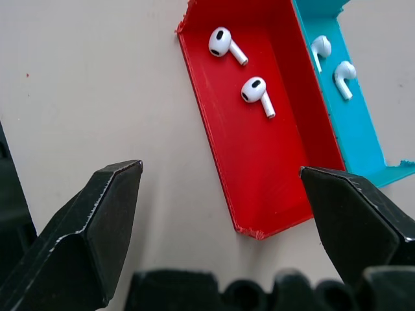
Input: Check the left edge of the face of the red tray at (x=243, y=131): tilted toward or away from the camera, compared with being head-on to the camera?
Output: toward the camera
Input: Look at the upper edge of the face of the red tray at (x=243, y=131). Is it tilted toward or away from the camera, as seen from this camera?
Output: away from the camera
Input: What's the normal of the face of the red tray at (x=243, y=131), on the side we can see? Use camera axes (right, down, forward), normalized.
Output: x=0.29, y=-0.14, z=-0.94
